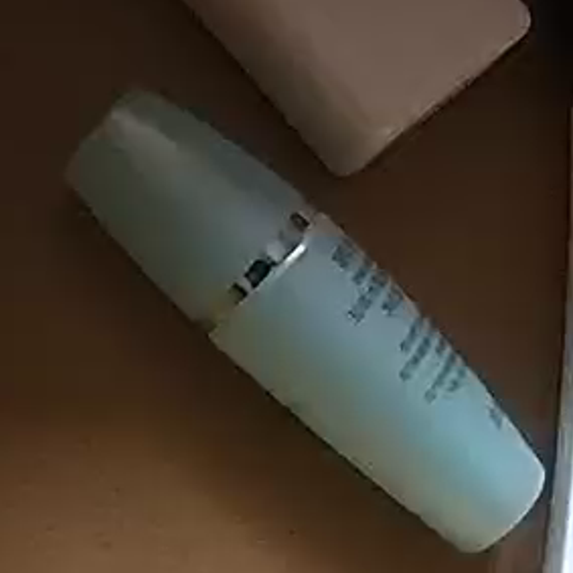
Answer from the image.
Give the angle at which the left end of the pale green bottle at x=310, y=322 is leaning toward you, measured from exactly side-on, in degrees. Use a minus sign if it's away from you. 5
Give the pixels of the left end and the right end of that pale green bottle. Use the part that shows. x=93, y=127 and x=516, y=528
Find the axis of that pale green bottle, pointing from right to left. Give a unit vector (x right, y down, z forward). [-0.74, -0.67, -0.06]
